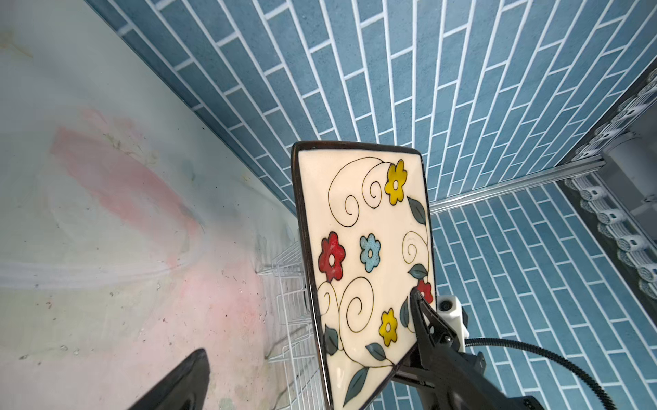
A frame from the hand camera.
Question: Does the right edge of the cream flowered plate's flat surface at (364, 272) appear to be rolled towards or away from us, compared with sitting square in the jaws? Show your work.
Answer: Normal (right, down, forward): x=0.67, y=-0.11, z=-0.73
Line between the fingertips: x=1.00, y=0.00, z=0.05
Result: away from us

